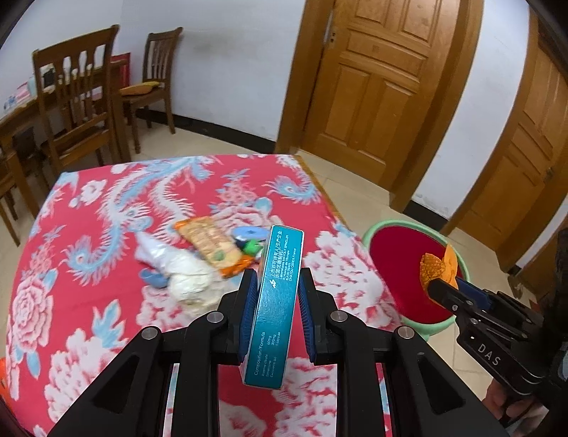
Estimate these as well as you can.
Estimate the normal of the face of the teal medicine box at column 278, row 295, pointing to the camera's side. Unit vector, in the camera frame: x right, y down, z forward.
[0.20, -0.54, -0.81]
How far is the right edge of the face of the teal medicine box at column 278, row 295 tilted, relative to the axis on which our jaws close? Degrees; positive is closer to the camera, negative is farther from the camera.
-10
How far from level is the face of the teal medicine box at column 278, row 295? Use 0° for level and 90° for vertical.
11 degrees
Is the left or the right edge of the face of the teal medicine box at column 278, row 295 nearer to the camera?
Left
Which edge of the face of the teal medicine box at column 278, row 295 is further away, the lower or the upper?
Upper
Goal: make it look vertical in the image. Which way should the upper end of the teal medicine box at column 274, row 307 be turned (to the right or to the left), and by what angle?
Turn it 8 degrees left
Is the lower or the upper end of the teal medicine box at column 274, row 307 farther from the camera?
Upper
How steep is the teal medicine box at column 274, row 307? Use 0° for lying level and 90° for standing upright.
11 degrees
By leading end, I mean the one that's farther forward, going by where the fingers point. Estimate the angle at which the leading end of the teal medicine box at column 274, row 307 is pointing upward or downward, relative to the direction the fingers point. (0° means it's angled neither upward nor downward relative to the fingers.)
40 degrees up
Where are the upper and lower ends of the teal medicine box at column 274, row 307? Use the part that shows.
column 286, row 226 and column 262, row 387
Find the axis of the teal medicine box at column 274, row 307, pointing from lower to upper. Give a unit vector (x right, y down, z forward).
[0.12, -0.82, 0.57]
